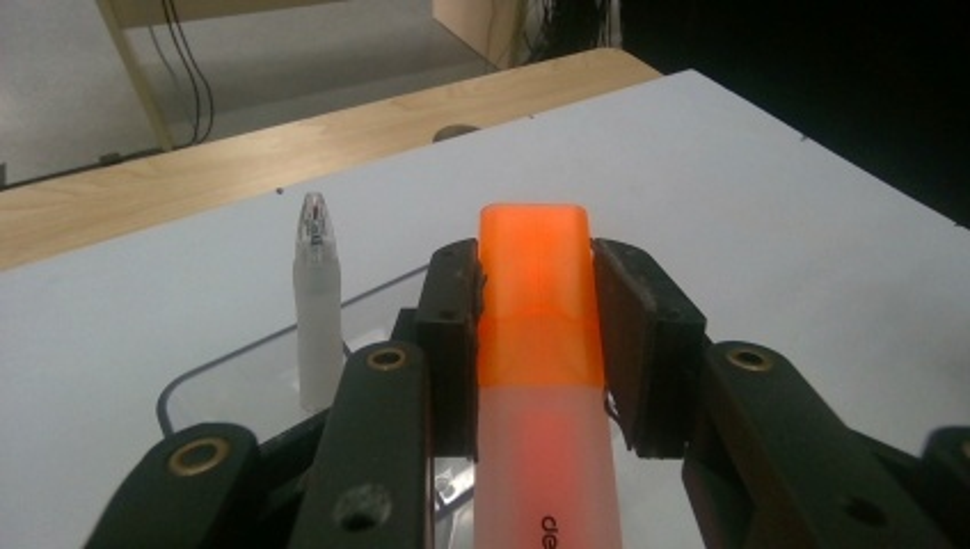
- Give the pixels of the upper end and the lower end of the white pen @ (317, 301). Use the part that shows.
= (313, 193) and (322, 412)
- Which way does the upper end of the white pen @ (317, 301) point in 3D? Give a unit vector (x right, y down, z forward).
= (0.05, -0.96, -0.26)
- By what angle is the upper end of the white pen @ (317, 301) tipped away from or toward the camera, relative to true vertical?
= Away by 32 deg
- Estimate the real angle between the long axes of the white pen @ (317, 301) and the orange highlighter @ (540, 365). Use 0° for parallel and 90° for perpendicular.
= 50 deg
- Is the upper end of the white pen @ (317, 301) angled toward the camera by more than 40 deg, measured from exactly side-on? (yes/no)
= No
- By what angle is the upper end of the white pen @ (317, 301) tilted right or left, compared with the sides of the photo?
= Left by 2 deg
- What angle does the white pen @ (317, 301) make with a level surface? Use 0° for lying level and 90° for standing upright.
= 56 deg
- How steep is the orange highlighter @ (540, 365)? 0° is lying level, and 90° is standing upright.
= 6 deg
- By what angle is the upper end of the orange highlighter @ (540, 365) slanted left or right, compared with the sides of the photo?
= Left by 2 deg
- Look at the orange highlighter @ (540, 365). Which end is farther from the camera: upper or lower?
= Upper
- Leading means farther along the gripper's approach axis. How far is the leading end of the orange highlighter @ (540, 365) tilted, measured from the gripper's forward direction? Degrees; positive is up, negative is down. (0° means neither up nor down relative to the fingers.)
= 37
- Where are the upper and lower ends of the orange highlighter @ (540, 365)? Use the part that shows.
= (533, 202) and (547, 548)
